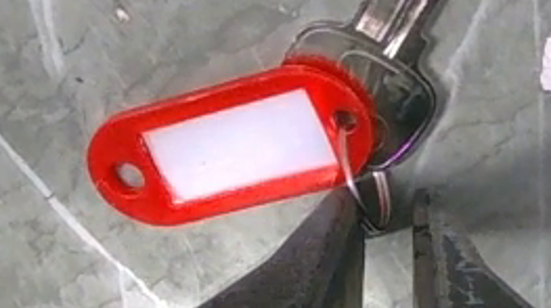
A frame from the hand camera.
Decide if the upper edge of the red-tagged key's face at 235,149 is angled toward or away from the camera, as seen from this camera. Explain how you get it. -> Normal (right, down, forward): [-0.26, 0.46, -0.85]
Result: Toward.
